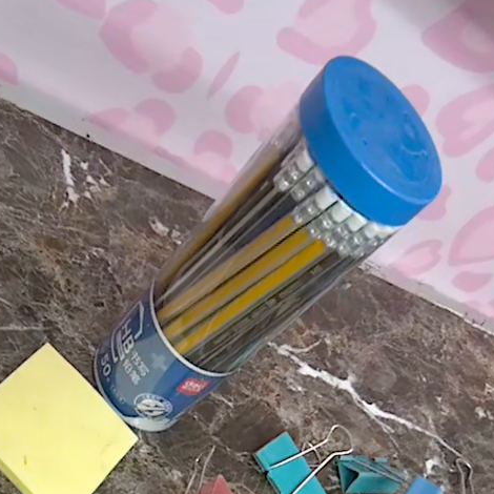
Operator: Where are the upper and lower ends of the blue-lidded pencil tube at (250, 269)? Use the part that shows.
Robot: (410, 103) and (115, 409)
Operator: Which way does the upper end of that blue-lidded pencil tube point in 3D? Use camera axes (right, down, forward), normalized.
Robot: (0.60, -0.57, -0.56)
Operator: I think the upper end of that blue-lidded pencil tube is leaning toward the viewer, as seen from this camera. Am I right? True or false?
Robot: True.
